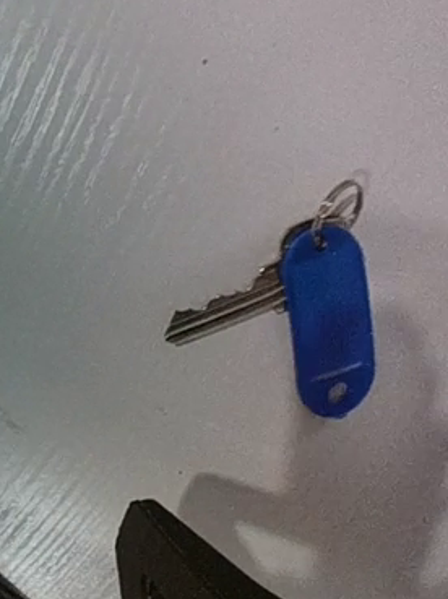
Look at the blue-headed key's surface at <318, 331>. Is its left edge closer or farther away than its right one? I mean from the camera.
Closer.
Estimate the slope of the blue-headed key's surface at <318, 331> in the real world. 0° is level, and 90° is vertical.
5°.
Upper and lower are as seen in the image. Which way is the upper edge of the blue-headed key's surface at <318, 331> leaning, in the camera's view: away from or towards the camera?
Towards.
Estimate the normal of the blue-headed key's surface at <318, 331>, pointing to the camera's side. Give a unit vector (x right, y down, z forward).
(0.12, 0.21, -0.97)
